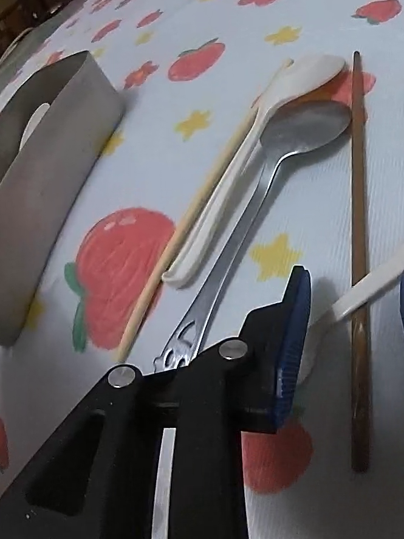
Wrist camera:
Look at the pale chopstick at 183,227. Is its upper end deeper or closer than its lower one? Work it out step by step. Ends: upper 264,99; lower 116,361
Axis, lower to upper (right, down, forward): [0.46, -0.87, 0.16]
Result: deeper
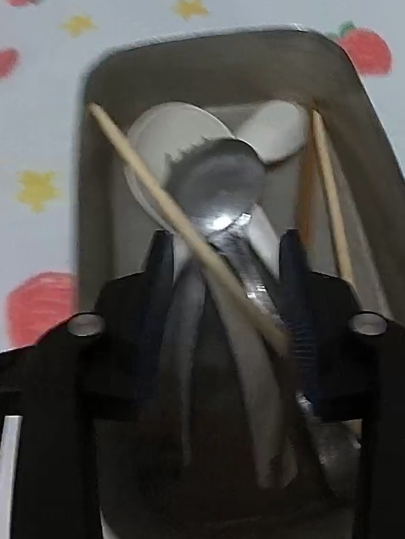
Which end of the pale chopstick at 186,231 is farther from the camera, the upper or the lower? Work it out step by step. Ends: lower 287,353; upper 91,102
Axis, upper to lower (right, down, forward): [0.60, 0.78, -0.18]
Result: the upper end
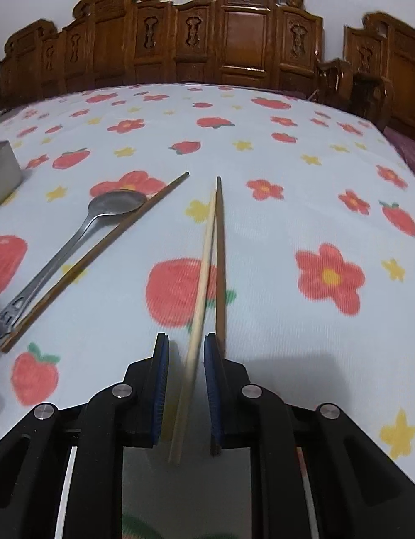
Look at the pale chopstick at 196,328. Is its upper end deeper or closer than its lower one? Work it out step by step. Ends: upper 214,190; lower 175,464
Axis, lower to upper (right, down, forward): [0.10, -0.79, 0.60]
Result: deeper
